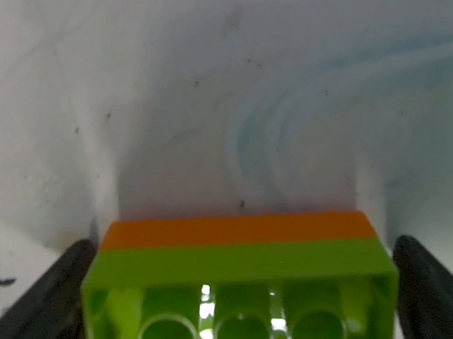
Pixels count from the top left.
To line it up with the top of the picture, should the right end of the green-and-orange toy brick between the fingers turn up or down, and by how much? Turn it down by 1 degree
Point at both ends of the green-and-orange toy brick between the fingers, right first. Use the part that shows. (x=396, y=269) and (x=83, y=277)
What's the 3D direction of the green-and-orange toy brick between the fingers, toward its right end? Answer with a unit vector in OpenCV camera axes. (1.00, -0.01, -0.01)
